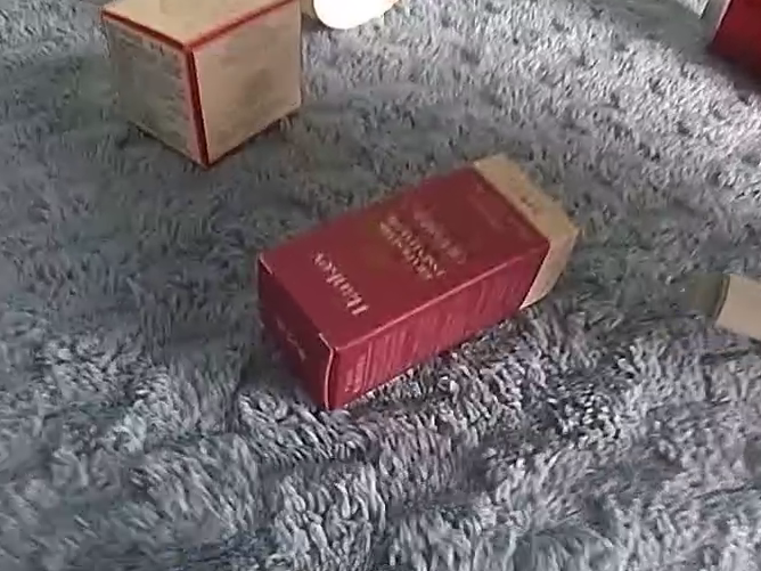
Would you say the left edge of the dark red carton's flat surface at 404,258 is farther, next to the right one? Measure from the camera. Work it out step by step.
Normal (right, down, forward): (0.09, -0.56, -0.83)
Result: No.

